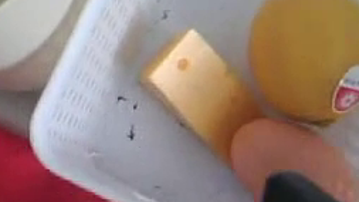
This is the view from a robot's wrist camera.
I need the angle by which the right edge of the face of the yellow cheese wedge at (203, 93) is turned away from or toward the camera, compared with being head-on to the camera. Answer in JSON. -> {"direction": "away", "degrees": 28}
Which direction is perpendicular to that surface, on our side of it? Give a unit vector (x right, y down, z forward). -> [0.43, 0.16, -0.89]
